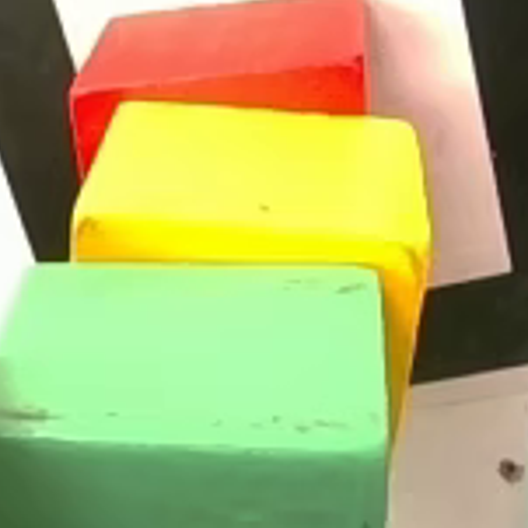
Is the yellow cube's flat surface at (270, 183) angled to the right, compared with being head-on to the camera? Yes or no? yes
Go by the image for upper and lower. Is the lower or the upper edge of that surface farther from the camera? upper
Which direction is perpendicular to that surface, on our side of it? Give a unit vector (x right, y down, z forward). (0.10, -0.89, -0.45)
